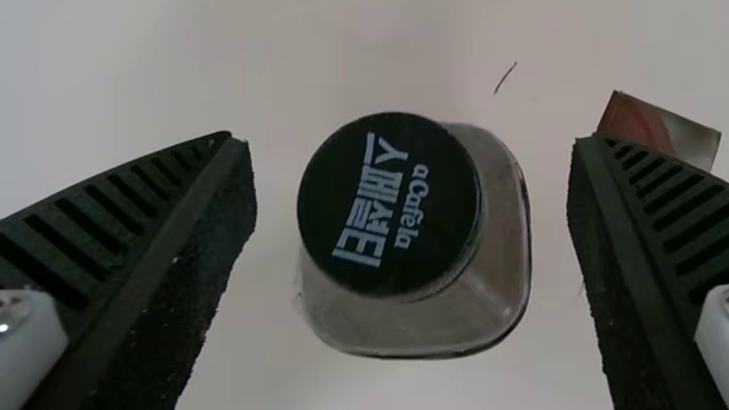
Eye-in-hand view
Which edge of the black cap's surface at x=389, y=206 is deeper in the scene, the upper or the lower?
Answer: Upper.
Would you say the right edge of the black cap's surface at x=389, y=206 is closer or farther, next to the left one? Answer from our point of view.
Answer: Closer.
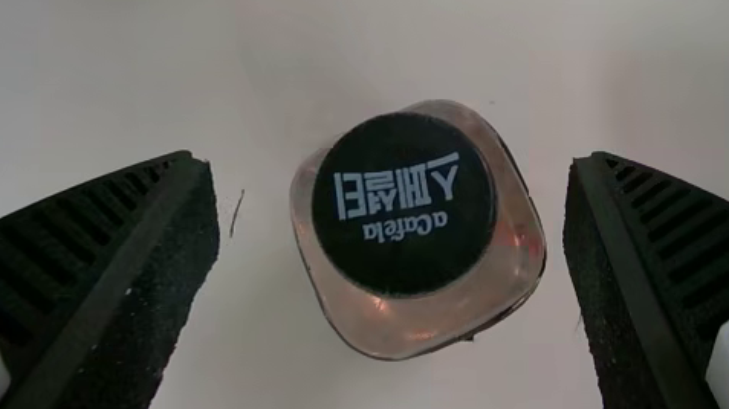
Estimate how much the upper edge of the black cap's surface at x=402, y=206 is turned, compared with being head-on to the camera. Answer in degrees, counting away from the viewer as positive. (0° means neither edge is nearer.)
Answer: 6
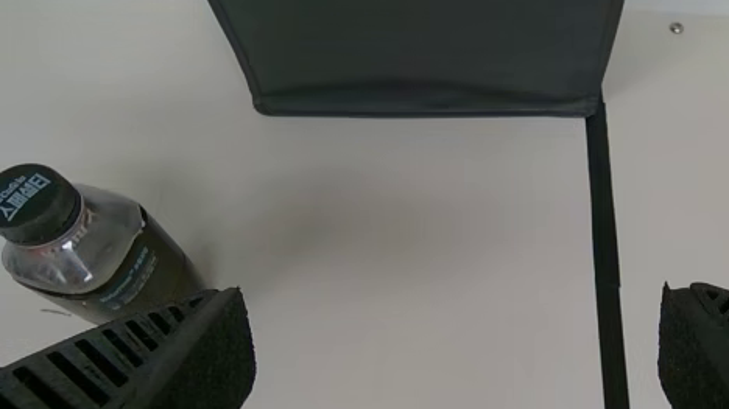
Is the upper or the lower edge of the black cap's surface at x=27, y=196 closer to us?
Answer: Lower.
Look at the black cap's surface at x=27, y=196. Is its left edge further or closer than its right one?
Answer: Further.
